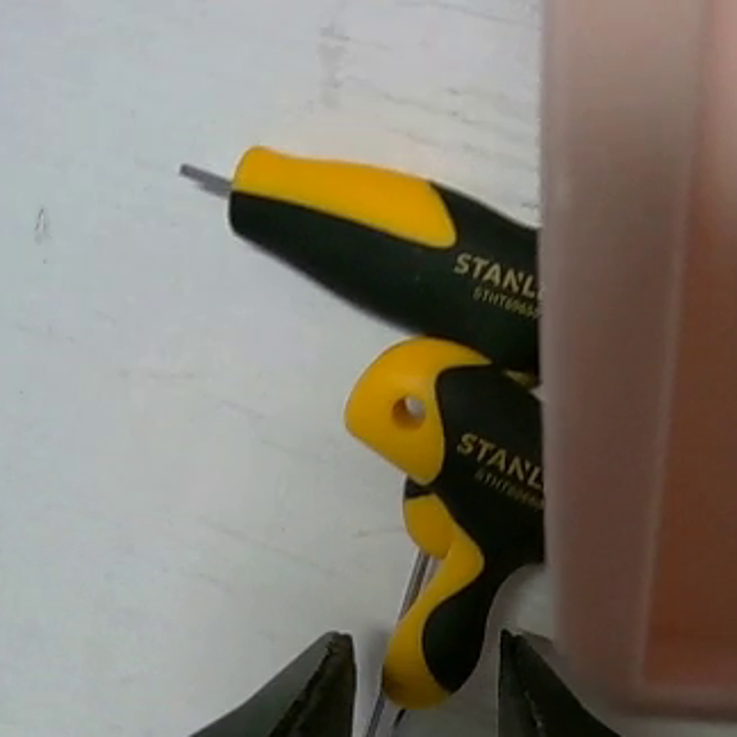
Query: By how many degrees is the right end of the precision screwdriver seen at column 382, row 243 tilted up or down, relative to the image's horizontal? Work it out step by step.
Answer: Ends: right column 564, row 323; left column 184, row 157
Result: Down by 24 degrees
